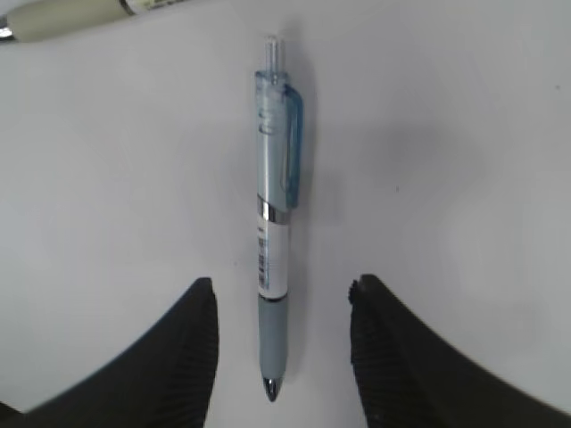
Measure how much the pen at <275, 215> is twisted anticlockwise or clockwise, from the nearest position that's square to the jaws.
clockwise by 1 deg
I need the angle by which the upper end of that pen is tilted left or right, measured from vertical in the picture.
right by 1 deg
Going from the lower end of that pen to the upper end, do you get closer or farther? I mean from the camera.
closer
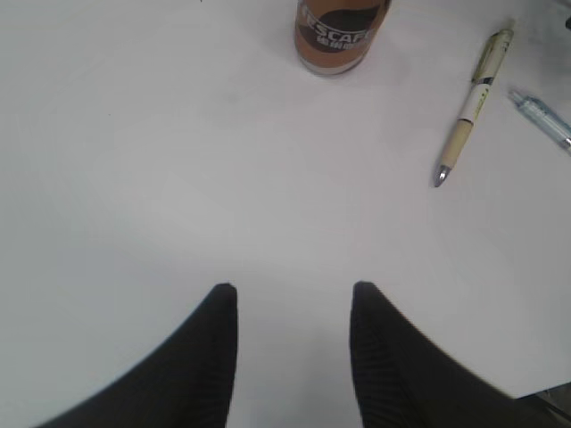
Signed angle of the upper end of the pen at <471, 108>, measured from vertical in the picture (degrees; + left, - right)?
-23
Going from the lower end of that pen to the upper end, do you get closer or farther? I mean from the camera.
farther
